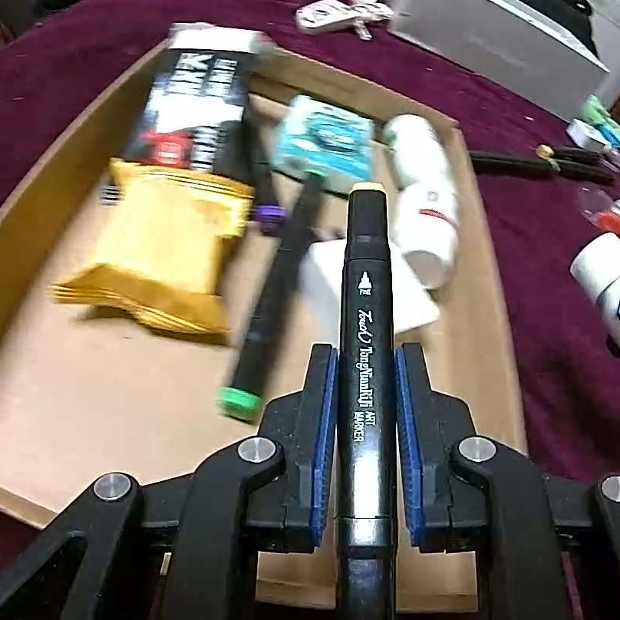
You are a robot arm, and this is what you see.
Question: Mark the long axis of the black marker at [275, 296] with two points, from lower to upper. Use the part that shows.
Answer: [237, 418] and [317, 174]

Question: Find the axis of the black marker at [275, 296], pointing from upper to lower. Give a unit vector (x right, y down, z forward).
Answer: [-0.21, 0.80, -0.57]

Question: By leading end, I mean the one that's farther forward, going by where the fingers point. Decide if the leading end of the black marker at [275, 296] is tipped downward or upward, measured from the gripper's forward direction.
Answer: Up.

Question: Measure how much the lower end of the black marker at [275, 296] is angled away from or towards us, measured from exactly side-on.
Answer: 38° towards.

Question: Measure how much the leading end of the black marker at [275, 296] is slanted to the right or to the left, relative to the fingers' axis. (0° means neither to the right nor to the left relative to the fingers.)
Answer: 10° right.

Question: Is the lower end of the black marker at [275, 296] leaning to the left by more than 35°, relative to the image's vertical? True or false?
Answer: False.

